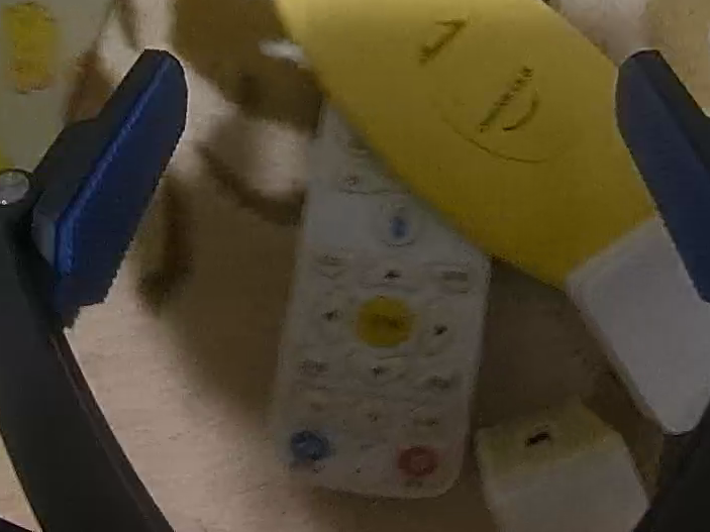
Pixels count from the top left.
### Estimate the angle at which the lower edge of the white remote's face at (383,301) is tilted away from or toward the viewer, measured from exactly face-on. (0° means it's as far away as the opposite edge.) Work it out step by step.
Normal (right, down, forward): x=-0.12, y=0.01, z=-0.99
Result: 4 degrees away from the viewer

